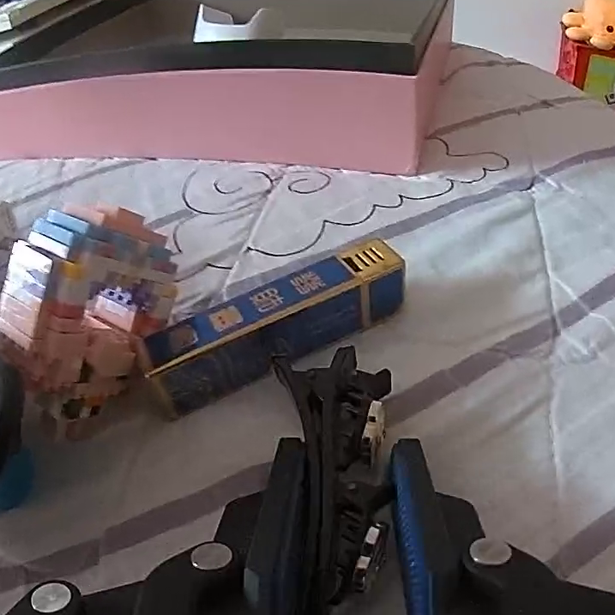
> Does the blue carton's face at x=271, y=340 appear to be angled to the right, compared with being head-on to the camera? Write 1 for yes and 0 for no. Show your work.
Normal (right, down, forward): x=0.44, y=0.49, z=-0.75
Result: 1
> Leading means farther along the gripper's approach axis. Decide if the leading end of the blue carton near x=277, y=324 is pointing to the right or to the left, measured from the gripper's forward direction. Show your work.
Ends: right x=406, y=264; left x=148, y=385
Axis, left to right (right, down, forward): x=0.87, y=-0.40, z=0.27
Fingers: x=0.07, y=-0.23, z=0.97
Result: Right
